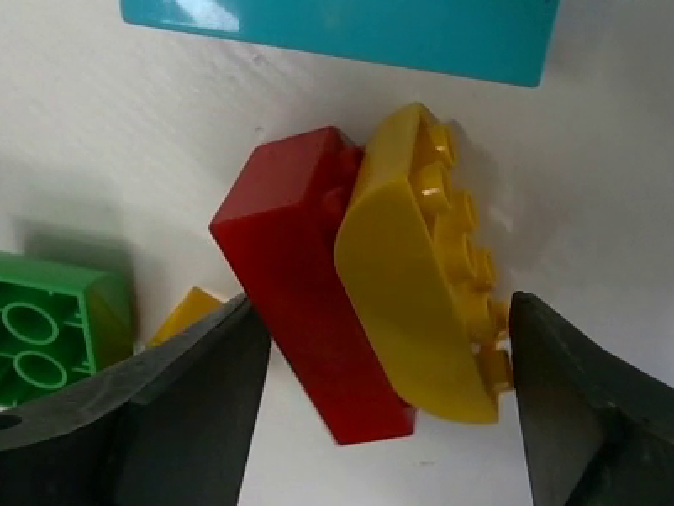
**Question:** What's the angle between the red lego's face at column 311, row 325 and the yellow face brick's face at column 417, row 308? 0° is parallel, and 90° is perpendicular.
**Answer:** 0°

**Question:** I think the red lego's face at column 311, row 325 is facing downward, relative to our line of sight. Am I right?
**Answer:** yes

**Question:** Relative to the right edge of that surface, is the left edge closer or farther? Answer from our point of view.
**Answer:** farther

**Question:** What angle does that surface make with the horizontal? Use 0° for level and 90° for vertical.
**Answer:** 1°

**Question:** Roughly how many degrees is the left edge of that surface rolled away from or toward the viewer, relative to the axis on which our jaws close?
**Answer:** away from the viewer by 6°

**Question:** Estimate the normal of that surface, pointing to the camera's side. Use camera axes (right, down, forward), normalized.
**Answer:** x=-0.20, y=0.59, z=-0.78

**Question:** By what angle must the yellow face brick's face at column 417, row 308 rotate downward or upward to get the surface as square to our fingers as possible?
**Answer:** turn it downward by 16°

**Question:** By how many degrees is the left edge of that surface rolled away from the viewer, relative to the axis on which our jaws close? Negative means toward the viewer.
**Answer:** 6

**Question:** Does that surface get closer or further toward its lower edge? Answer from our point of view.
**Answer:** further

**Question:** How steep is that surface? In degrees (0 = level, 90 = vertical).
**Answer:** 1°

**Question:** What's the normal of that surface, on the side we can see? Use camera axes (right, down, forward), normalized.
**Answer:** x=-0.20, y=0.59, z=-0.79

